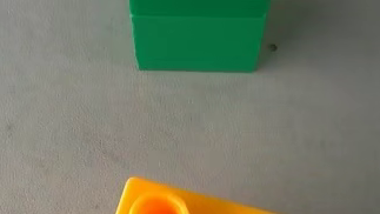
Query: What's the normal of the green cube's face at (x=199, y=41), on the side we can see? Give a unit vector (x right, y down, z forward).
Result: x=-0.04, y=0.79, z=-0.61
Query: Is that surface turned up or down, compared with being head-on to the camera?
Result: Down.
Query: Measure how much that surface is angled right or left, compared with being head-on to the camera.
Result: Left by 2 degrees.
